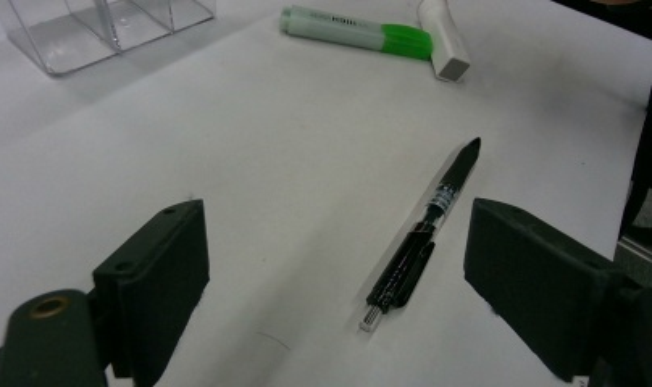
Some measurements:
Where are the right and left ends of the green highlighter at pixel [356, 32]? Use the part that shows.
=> [433, 45] and [280, 21]
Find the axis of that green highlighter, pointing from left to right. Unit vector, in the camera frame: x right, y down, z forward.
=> [0.98, 0.10, 0.15]
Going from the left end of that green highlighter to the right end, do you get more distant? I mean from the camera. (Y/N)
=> Y
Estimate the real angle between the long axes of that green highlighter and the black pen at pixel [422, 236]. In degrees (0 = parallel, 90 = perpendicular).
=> 57 deg.
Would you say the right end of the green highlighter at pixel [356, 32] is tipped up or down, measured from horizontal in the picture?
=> Down.
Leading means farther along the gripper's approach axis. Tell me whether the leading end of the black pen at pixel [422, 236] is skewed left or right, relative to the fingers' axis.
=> Right.
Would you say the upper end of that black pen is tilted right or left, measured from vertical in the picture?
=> Right.
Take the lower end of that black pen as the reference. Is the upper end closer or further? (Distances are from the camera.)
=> Further.
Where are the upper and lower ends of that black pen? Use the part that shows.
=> [478, 137] and [368, 332]
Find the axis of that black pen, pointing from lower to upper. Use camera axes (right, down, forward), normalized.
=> [0.54, -0.63, 0.56]
